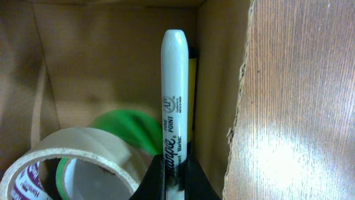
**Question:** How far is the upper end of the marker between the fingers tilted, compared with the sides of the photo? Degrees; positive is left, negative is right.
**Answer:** 0

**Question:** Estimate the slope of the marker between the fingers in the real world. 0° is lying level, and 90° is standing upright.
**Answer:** 6 deg

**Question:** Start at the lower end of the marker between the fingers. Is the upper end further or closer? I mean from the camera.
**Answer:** closer

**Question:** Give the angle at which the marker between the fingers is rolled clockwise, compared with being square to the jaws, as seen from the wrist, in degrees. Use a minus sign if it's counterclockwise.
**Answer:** -1

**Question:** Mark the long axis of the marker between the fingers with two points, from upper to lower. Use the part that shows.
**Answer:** (x=174, y=29) and (x=175, y=199)

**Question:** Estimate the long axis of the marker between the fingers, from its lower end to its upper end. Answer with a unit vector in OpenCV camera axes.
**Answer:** x=0.00, y=-0.97, z=-0.24

